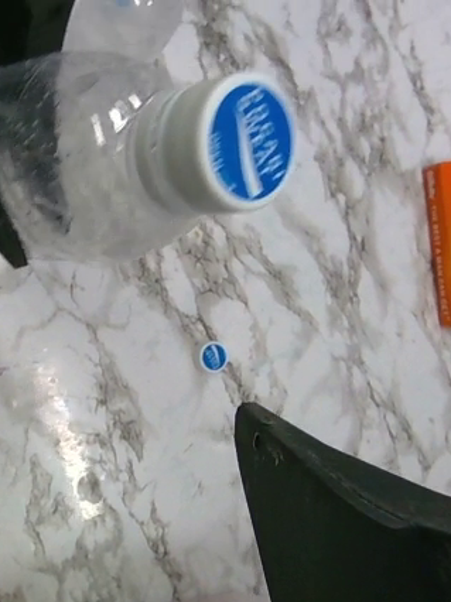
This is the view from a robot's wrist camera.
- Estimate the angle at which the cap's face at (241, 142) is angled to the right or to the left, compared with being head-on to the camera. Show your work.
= Normal (right, down, forward): (0.62, 0.12, -0.77)
Result: 40° to the right.
